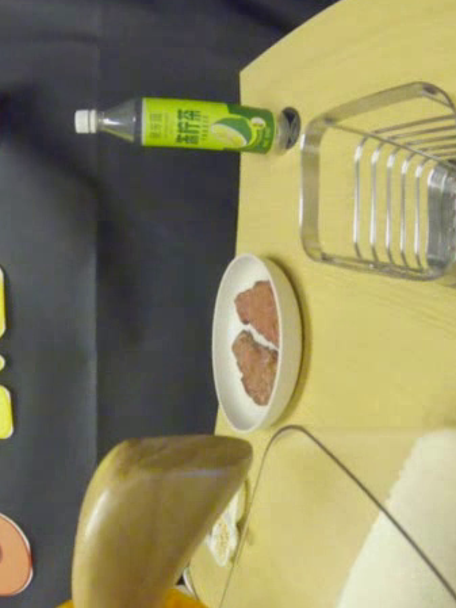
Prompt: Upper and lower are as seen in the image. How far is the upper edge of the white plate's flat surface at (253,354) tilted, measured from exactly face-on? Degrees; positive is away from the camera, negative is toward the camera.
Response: 6

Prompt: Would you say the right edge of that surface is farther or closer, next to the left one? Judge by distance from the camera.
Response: Closer.

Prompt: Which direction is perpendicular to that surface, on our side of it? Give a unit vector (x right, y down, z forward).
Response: x=-0.94, y=-0.06, z=-0.33

